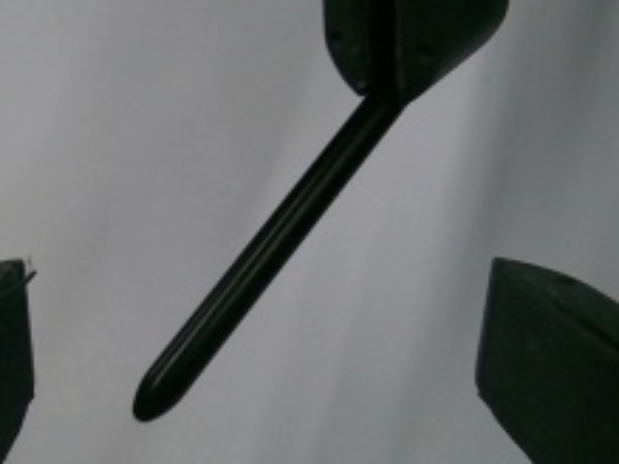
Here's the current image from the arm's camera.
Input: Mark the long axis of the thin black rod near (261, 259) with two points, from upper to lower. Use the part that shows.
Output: (389, 93) and (139, 419)
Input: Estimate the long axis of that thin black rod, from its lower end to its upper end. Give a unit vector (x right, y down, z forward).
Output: x=0.56, y=-0.76, z=0.33
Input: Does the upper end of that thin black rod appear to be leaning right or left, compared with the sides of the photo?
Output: Right.
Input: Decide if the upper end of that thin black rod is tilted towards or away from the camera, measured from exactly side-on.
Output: Away.
